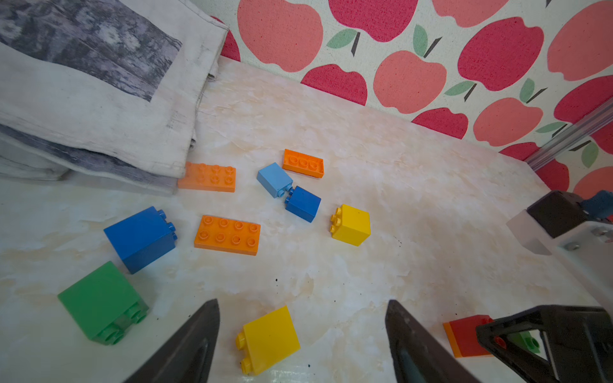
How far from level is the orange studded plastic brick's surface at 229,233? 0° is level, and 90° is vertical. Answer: 1°
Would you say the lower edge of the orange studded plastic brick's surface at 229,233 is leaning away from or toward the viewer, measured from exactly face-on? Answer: toward the viewer
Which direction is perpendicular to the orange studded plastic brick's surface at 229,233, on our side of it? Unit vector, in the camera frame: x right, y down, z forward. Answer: [0.31, -0.59, -0.75]
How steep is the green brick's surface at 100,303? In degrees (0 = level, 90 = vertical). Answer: 0°
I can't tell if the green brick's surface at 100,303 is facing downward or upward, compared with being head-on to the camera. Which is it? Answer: upward
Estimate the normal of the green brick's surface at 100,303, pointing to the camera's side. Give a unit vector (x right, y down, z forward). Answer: [0.32, -0.59, -0.74]
